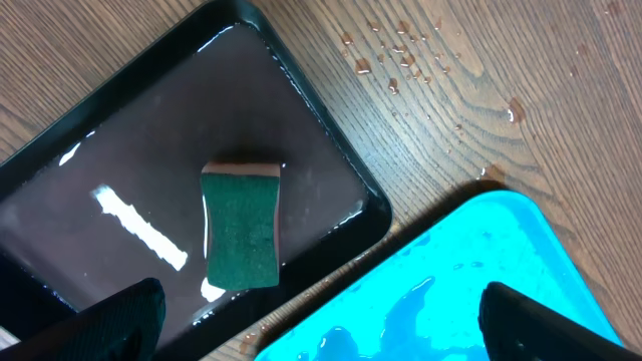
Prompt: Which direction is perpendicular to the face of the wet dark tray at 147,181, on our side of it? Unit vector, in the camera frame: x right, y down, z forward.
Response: (0.10, 0.28, -0.95)

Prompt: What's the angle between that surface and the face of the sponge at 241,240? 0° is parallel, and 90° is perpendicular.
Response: 1 degree.

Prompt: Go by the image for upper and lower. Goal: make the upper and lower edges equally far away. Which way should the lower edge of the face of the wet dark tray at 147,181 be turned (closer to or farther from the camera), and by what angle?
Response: Turn it closer to the camera by 18 degrees.

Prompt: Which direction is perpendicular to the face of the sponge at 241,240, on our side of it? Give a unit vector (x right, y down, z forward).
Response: (0.10, 0.27, -0.96)

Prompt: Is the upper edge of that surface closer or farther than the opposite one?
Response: Closer.

